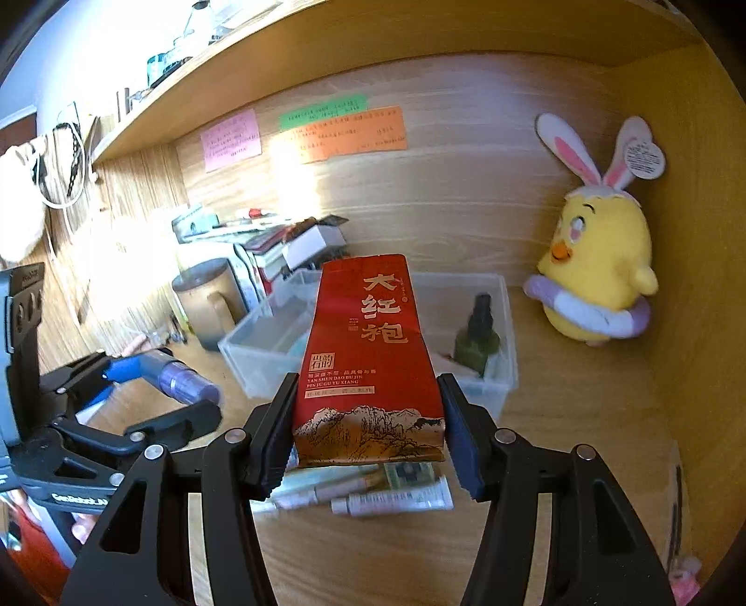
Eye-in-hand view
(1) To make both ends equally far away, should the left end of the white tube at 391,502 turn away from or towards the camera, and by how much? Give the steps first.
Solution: Ends: left 331,506; right 451,493
Axis, right to left (right, down, forward): x=-0.99, y=0.11, z=0.01
Result: turn it towards the camera by 1 degree
